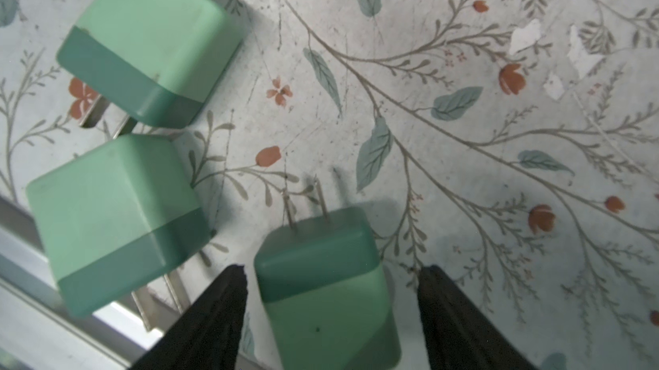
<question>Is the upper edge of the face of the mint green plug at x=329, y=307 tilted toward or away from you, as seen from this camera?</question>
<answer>Toward</answer>
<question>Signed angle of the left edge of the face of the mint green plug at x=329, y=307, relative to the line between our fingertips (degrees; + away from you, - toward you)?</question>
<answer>-2</answer>
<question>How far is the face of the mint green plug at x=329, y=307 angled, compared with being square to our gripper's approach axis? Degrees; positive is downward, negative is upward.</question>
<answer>-26</answer>
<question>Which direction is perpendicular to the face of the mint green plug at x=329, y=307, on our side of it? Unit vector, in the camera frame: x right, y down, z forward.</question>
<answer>(-0.01, 0.20, -0.98)</answer>
